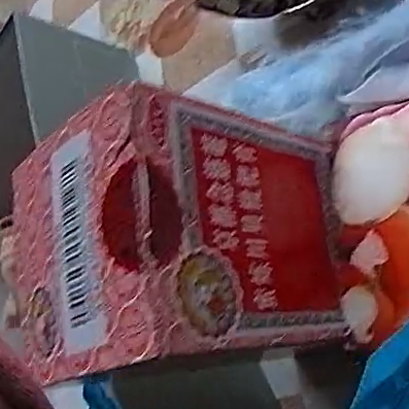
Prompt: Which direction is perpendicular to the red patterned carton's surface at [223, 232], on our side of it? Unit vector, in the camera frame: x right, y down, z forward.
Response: [0.67, -0.29, -0.69]

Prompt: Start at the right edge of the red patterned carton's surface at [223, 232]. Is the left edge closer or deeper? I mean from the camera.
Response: closer

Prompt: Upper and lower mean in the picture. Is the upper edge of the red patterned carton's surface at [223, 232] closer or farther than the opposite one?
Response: farther

